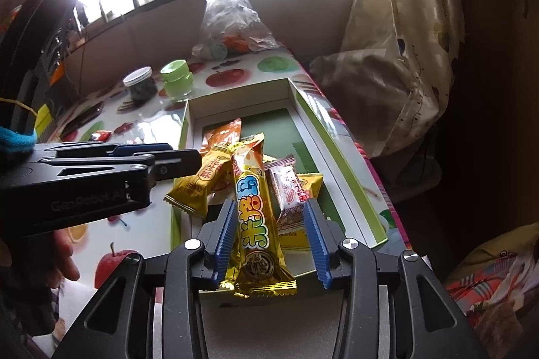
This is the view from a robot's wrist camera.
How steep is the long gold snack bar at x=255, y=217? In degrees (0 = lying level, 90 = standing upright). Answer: 0 deg
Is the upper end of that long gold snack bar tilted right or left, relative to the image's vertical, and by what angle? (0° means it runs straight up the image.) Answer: Left by 8 deg
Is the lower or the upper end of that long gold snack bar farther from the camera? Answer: Upper
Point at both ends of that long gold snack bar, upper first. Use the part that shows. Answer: x=245, y=135 and x=267, y=297
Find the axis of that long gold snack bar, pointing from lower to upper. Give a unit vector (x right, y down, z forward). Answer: [-0.15, -0.78, 0.61]
